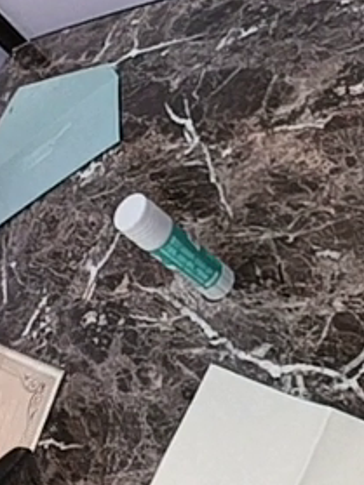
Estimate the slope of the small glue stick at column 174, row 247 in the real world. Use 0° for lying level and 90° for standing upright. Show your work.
Ends: right column 229, row 289; left column 119, row 205
Axis, left to right (right, down, forward): [0.62, 0.48, 0.63]
Up: [-0.59, -0.48, -0.65]
Result: 88 degrees
